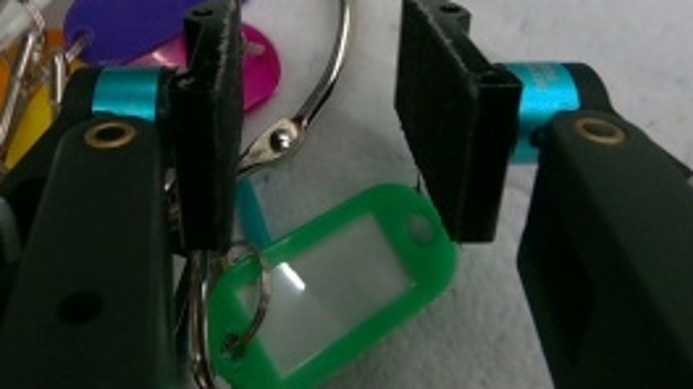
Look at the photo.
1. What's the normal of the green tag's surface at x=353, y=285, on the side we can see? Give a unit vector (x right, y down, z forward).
[0.02, -0.18, -0.98]
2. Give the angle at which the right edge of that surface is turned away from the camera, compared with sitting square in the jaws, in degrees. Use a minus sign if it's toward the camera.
-6
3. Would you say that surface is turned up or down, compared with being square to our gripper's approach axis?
up
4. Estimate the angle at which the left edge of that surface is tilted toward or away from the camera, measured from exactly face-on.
toward the camera by 2°
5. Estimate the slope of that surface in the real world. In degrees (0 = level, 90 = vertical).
5°
